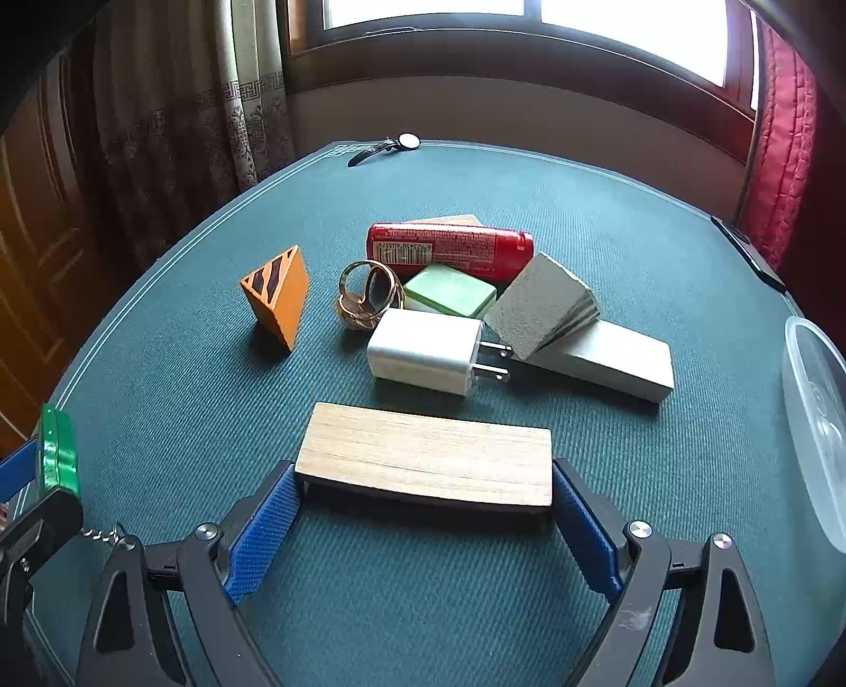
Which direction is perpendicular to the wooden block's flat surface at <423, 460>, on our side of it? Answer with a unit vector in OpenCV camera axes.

(-0.03, -0.67, -0.74)

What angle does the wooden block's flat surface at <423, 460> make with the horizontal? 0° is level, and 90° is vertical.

0 degrees

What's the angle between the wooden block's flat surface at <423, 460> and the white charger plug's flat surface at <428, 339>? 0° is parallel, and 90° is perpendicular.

3 degrees

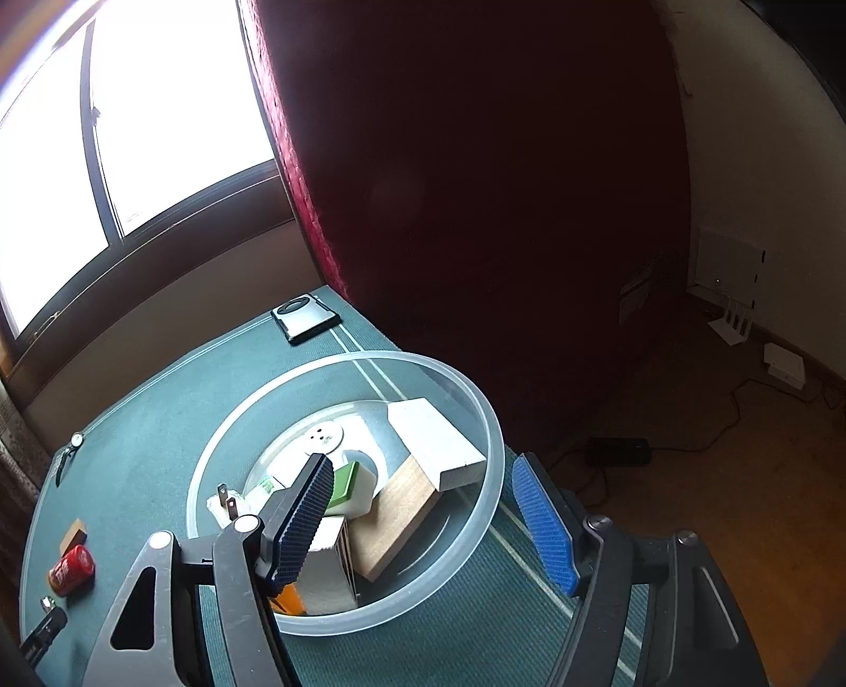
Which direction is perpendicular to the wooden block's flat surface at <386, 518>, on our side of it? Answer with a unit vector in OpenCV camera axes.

(-0.15, -0.82, -0.56)

